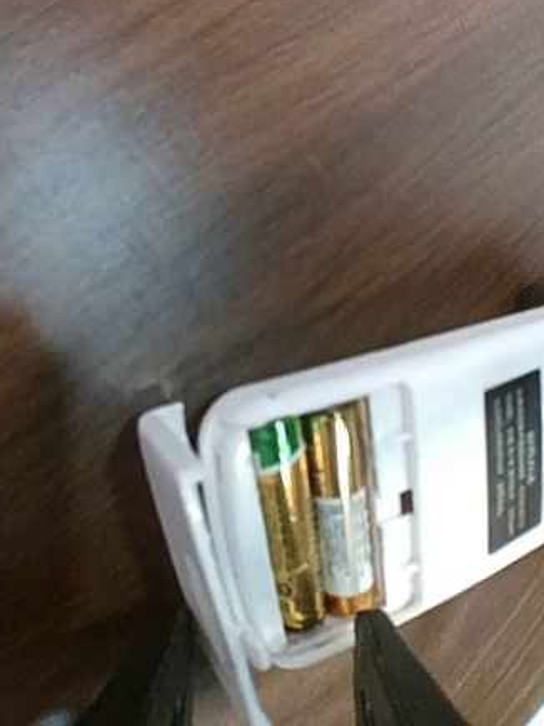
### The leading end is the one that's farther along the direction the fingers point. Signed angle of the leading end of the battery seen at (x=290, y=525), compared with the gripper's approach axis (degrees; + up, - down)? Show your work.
Ends: upper (x=272, y=421); lower (x=308, y=629)
Axis, lower to upper (right, down, forward): x=-0.16, y=-0.97, z=-0.19
Fingers: x=0.00, y=-0.44, z=0.90
Result: 75

